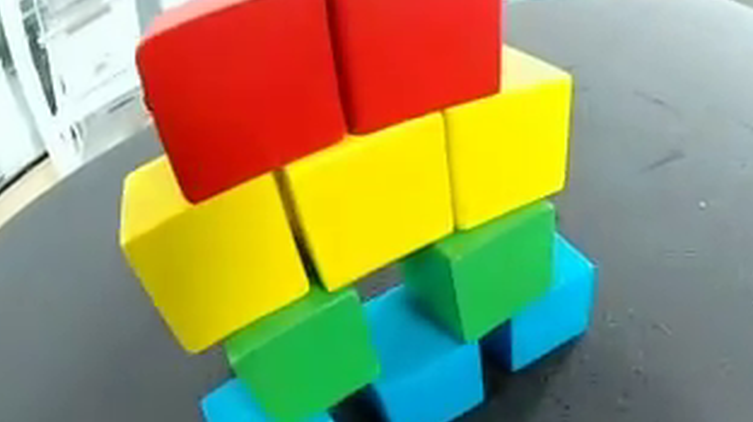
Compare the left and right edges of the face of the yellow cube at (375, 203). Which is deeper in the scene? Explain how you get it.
Normal (right, down, forward): [0.38, 0.44, -0.82]
Result: the right edge
